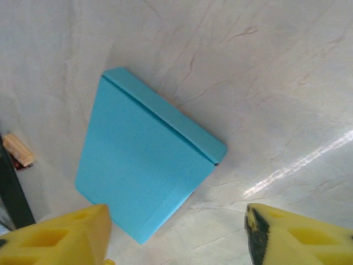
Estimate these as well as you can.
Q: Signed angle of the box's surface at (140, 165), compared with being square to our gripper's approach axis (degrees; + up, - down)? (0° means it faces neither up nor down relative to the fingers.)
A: -2
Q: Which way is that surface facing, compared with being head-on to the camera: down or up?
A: Down
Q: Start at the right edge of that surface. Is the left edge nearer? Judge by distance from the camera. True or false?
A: False
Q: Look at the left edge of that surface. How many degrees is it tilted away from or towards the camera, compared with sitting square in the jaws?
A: Away by 27°
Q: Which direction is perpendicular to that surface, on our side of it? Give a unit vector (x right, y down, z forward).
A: [-0.45, 0.42, -0.79]
